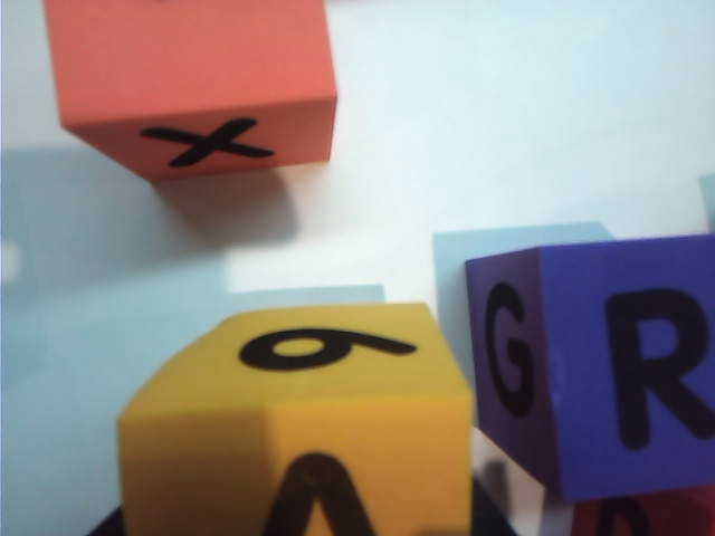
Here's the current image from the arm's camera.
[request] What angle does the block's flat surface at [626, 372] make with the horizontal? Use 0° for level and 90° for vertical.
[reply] 1 deg
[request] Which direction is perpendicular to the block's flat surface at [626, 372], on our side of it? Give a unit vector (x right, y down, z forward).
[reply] (0.06, -0.04, -1.00)
